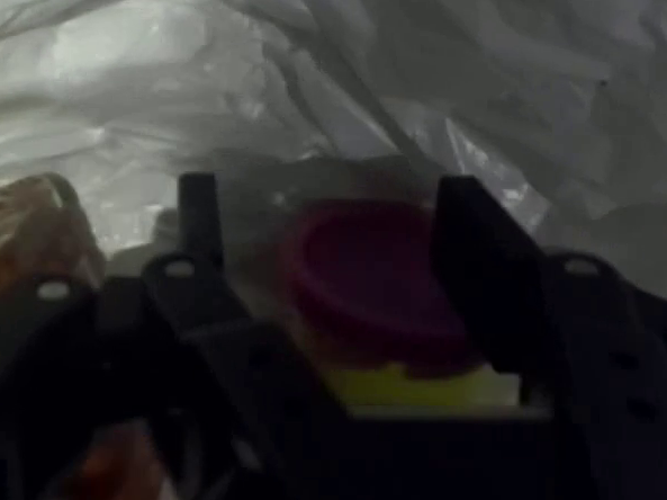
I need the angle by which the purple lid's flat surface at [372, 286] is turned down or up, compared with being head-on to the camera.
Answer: Up by 50°.
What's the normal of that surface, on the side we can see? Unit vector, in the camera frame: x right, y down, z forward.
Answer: (0.06, -0.79, -0.61)
